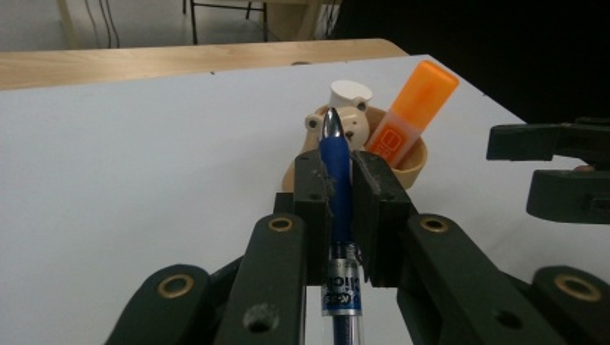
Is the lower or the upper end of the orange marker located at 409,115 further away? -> the lower end
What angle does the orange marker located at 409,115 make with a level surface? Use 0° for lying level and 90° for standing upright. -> 79°
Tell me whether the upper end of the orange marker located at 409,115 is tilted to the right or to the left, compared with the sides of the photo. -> to the right
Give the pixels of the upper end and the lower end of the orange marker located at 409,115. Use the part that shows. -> 442,68 and 378,158
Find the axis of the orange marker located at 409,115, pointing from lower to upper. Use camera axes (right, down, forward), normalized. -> (0.39, -0.72, -0.58)
